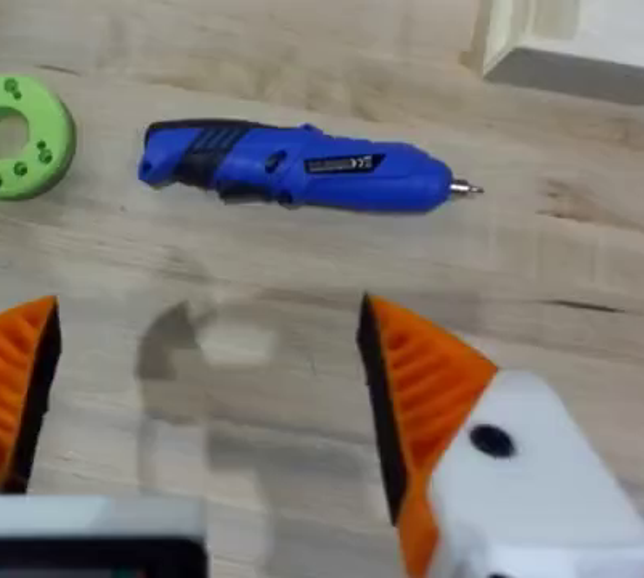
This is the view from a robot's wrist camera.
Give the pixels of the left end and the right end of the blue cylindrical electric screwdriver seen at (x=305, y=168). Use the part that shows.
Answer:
(x=142, y=146) and (x=482, y=192)
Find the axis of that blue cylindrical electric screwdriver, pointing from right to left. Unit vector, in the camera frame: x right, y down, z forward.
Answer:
x=-0.98, y=-0.15, z=-0.12
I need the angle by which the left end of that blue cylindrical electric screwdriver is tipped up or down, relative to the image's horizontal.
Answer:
Up by 8°.
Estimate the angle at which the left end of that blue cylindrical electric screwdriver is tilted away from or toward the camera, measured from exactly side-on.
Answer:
Toward by 4°.
